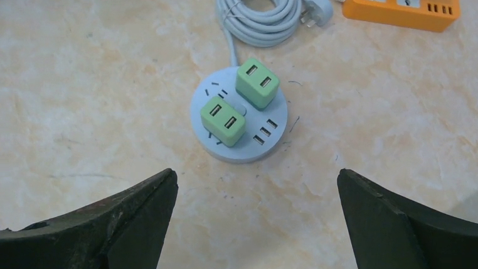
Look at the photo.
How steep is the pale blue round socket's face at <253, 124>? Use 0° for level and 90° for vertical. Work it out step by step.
Normal (right, down, forward): x=0.03, y=-0.26, z=-0.97
Up: x=0.04, y=-0.23, z=-0.97
Result: 1 degree

